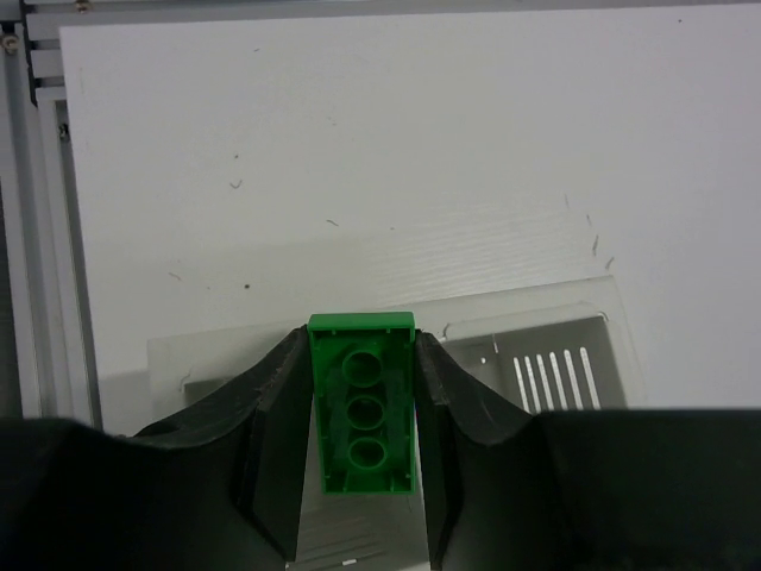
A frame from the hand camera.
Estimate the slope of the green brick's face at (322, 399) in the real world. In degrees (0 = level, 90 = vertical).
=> 31°
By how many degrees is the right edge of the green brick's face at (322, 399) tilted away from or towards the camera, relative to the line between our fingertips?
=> 2° towards the camera
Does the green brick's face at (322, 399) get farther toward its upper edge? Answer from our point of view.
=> No
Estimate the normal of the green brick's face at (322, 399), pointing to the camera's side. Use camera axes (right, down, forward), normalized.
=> x=-0.03, y=0.24, z=-0.97
